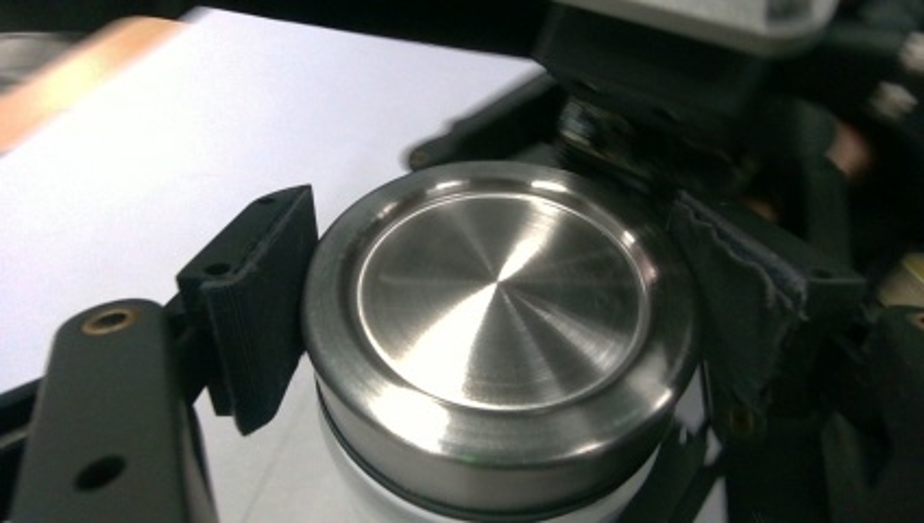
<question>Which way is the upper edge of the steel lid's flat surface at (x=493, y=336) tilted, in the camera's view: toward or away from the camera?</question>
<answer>away</answer>
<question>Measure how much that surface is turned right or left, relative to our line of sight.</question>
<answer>right by 4°</answer>
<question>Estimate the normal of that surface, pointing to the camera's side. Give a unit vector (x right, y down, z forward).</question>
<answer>[0.00, -0.62, -0.79]</answer>
